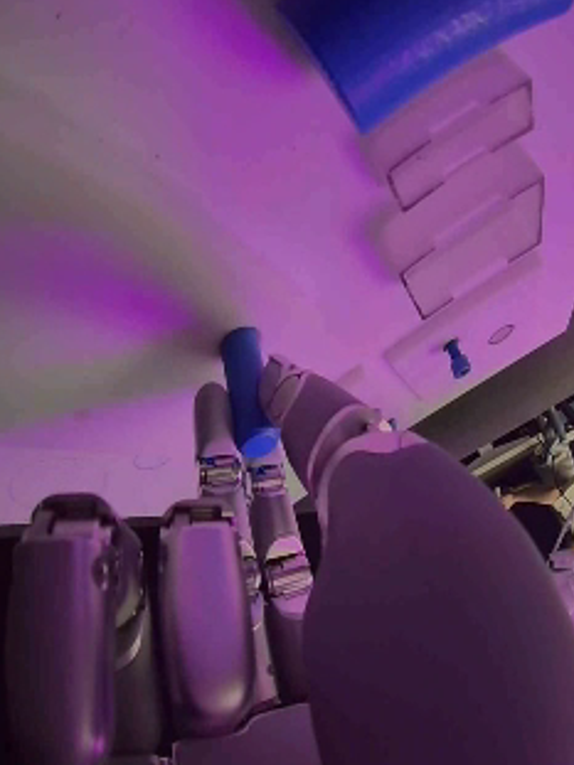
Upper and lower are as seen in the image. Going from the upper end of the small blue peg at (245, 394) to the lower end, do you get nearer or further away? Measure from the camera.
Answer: nearer
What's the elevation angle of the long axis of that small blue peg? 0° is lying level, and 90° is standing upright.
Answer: 81 degrees
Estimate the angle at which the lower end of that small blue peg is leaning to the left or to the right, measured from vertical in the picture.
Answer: right by 7 degrees
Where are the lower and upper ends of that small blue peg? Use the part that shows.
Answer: (254, 459) and (238, 328)
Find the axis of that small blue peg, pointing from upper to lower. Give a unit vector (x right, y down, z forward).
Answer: (0.18, 0.88, -0.44)
